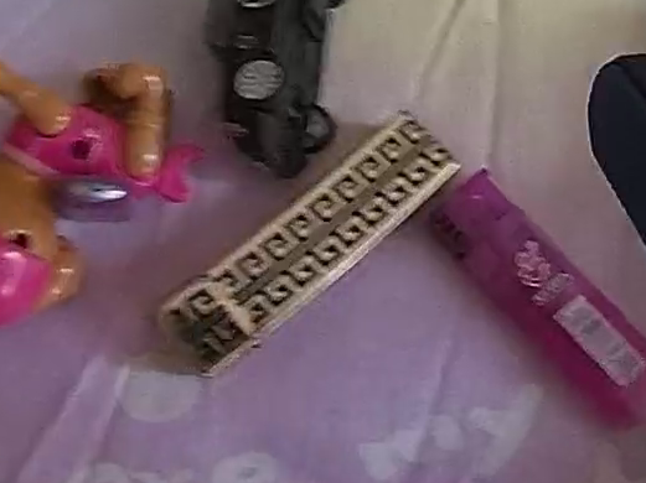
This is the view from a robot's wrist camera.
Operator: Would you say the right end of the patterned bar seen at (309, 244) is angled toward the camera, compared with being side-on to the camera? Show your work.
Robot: Ends: right (431, 132); left (180, 348)
Axis, left to right (right, down, forward): x=0.72, y=-0.67, z=0.18
Result: No
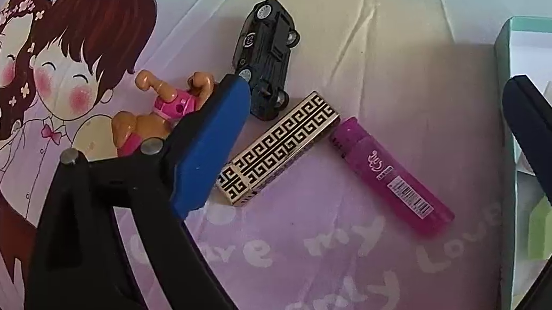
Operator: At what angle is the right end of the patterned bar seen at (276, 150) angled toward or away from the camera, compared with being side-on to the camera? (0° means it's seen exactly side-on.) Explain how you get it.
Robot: Ends: right (328, 103); left (224, 194)
Axis, left to right (right, down, forward): x=0.74, y=-0.67, z=-0.04
Result: Toward by 2 deg
